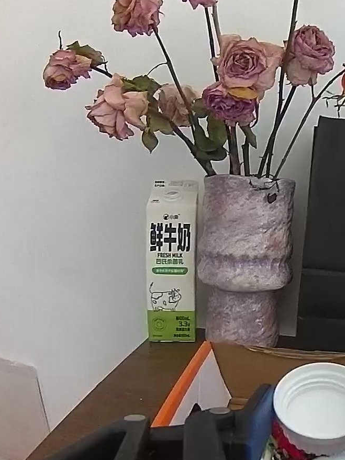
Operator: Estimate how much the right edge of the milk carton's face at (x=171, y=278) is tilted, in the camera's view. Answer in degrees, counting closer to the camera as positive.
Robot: 8
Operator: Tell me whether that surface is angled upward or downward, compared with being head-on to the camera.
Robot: downward
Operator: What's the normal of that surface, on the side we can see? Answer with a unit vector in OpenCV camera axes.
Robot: x=-0.13, y=0.09, z=-0.99
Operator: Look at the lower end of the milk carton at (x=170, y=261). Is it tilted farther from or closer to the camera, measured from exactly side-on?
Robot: farther from the camera
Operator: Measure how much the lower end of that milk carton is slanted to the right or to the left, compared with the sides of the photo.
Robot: 0 degrees
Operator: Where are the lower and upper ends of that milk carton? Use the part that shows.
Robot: (x=172, y=342) and (x=172, y=180)
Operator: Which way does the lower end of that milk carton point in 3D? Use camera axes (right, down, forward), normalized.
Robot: x=-0.01, y=1.00, z=0.08
